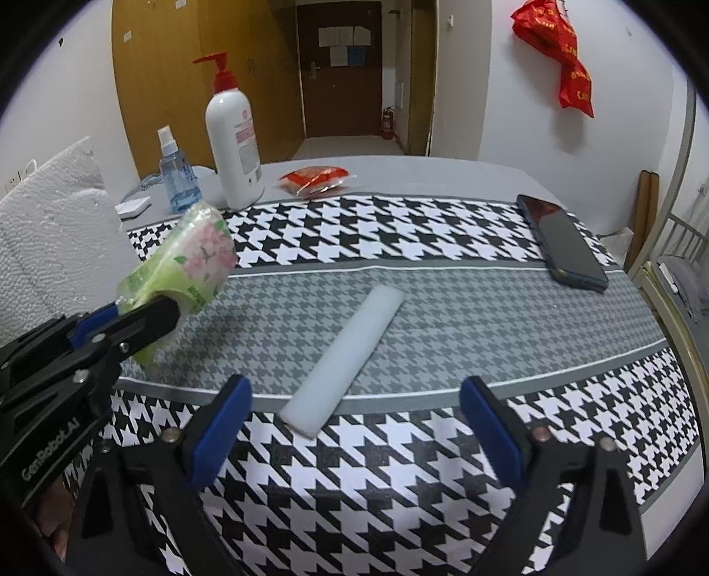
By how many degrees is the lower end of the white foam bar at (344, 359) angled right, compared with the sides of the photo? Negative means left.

-34

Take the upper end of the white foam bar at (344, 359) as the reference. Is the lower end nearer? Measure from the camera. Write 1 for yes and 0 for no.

1

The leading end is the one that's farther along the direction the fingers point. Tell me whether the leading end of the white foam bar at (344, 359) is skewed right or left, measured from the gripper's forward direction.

Right

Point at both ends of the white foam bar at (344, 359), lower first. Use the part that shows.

(295, 430) and (392, 286)

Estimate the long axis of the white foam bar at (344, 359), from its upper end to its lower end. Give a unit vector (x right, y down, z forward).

[-0.50, 0.64, -0.59]

